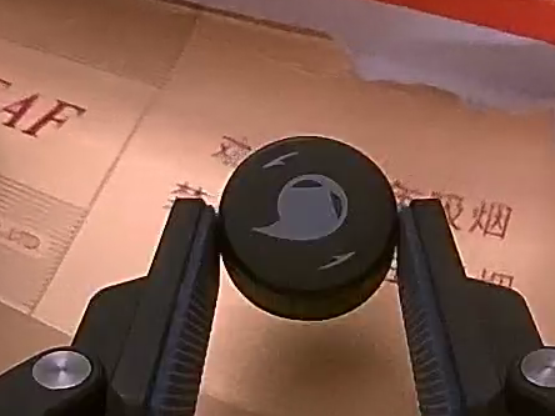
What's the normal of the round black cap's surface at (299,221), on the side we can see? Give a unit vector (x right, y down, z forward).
(-0.10, -0.38, -0.92)
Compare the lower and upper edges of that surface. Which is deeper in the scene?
upper
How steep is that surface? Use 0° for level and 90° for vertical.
1°
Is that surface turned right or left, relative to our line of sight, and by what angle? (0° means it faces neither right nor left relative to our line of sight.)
5° left
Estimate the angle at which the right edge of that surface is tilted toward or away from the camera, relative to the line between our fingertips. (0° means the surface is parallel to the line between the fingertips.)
4° toward
